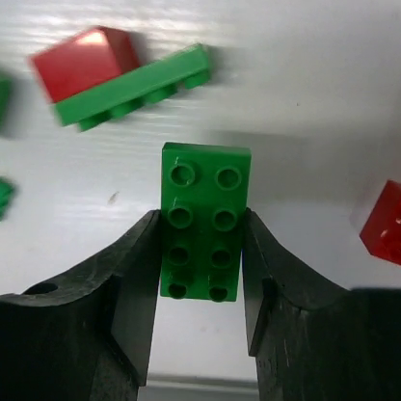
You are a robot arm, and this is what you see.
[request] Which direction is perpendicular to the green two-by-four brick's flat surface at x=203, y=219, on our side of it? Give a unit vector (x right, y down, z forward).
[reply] [-0.06, 0.40, -0.92]
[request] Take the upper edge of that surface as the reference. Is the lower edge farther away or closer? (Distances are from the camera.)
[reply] farther away
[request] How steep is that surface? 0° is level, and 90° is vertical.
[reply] 4°
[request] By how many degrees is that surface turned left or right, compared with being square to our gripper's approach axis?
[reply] 1° left
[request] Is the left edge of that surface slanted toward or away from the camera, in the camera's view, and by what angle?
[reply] 3° away
